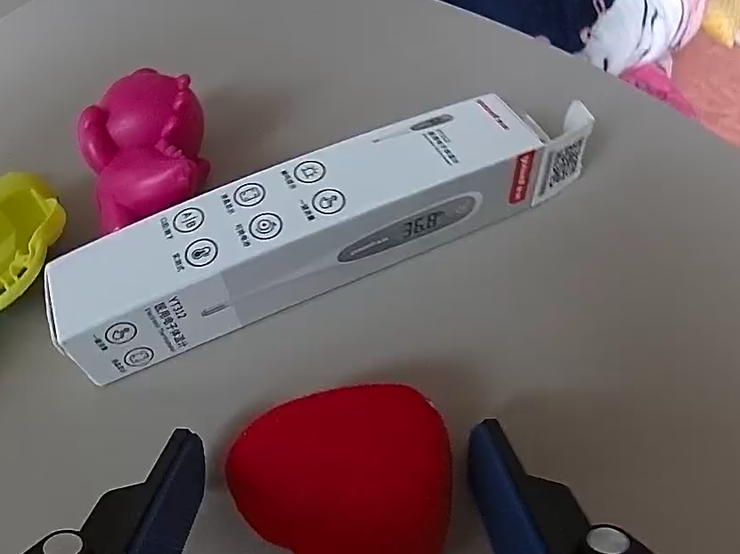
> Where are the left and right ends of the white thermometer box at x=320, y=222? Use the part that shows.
x=53, y=343 and x=593, y=116
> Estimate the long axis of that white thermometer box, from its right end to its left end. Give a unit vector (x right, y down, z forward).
(-0.88, 0.40, -0.25)
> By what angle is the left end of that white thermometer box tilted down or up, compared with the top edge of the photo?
23 degrees down
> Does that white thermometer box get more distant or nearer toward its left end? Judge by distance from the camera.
Nearer
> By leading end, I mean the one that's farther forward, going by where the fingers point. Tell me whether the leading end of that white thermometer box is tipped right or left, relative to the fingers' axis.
Right
